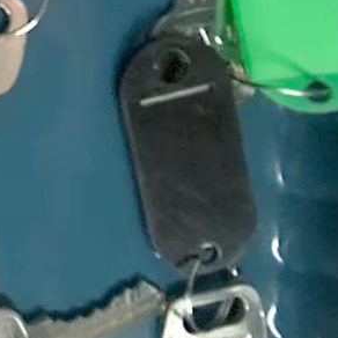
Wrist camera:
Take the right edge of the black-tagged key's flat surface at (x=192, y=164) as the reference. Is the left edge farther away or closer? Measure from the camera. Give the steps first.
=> Normal (right, down, forward): x=0.54, y=0.31, z=-0.78
Result: closer
